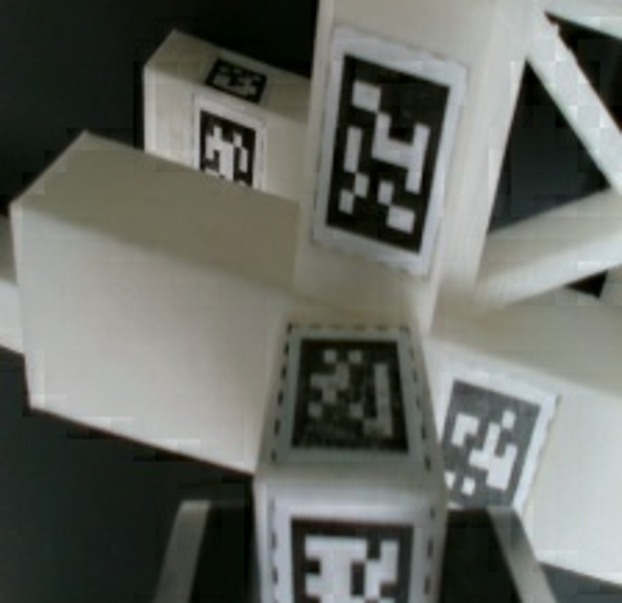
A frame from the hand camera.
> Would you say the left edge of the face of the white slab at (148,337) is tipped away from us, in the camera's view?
yes
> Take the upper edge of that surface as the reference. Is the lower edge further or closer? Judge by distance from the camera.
further
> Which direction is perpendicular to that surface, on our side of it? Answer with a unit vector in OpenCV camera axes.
(-0.10, 0.44, -0.89)
